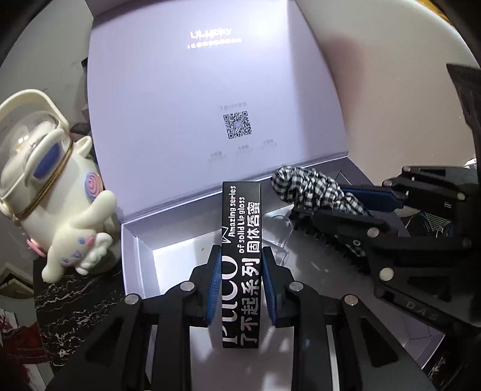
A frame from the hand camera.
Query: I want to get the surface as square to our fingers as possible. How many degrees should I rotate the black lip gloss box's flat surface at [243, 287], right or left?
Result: turn it 2° right
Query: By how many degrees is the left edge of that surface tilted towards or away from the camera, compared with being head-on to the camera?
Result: 0°
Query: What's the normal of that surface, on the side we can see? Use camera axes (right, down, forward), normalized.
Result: [-0.01, -0.34, -0.94]
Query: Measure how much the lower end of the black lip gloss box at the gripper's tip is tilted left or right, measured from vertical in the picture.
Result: 0°
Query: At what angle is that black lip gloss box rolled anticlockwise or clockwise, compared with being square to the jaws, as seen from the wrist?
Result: 0°
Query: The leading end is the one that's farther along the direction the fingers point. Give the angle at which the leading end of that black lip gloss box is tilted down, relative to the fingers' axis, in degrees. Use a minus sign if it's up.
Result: -56
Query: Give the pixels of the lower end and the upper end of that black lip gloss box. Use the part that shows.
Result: [241, 348] and [240, 181]
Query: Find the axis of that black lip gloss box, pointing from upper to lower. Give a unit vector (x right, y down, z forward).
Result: [0.01, 0.93, -0.36]
